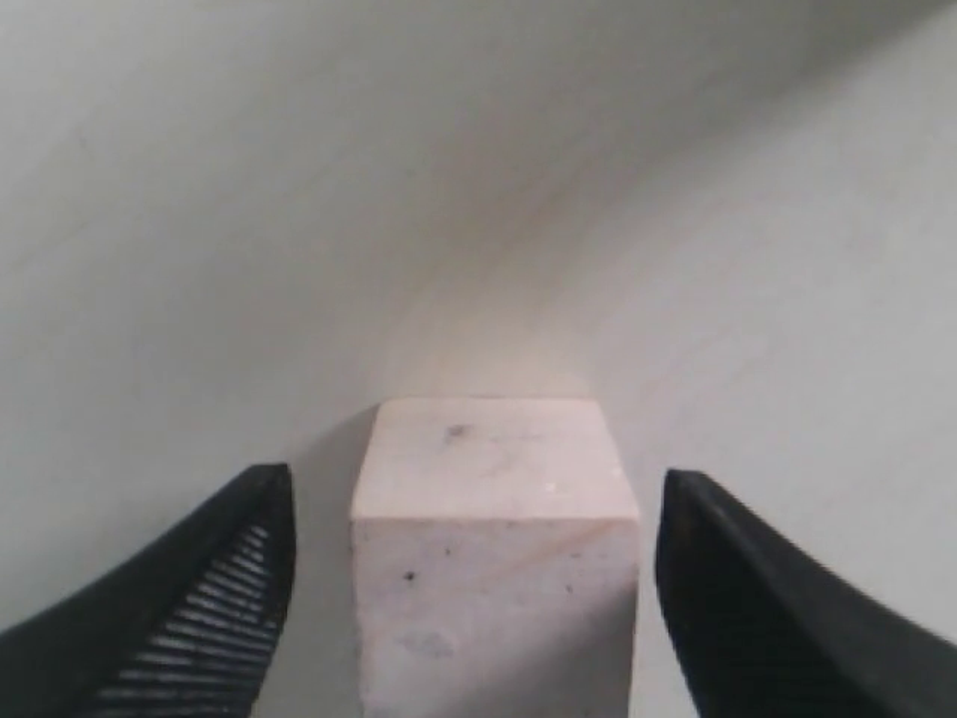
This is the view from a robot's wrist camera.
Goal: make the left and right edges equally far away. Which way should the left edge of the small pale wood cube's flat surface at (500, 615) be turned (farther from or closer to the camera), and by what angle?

turn it 3 degrees farther from the camera

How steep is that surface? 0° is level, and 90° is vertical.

1 degree

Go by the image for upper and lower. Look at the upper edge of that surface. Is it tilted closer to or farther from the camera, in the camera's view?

closer to the camera

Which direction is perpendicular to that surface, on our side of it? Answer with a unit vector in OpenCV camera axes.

(0.01, 0.33, -0.94)

